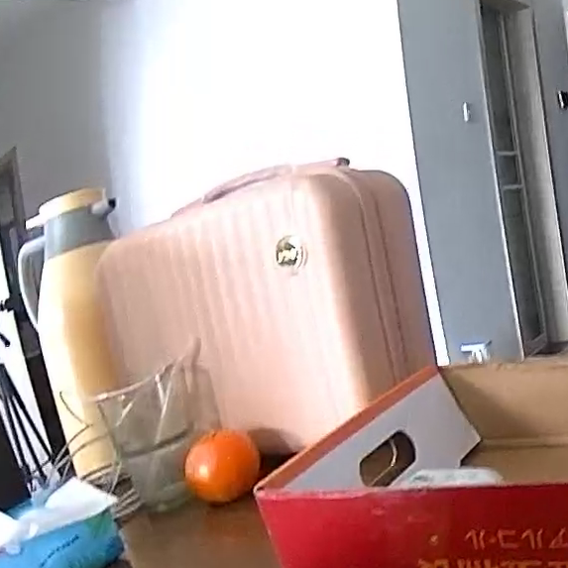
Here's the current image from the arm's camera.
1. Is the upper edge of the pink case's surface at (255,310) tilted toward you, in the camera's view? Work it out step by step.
Normal (right, down, forward): (-0.57, 0.20, -0.80)
Result: Yes
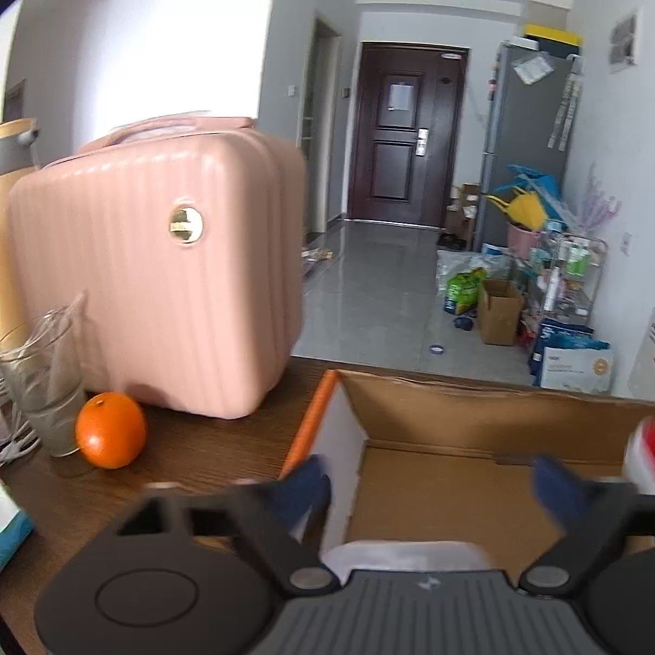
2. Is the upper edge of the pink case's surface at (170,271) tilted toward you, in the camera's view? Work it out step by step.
Normal (right, down, forward): (-0.21, 0.46, -0.86)
Result: Yes
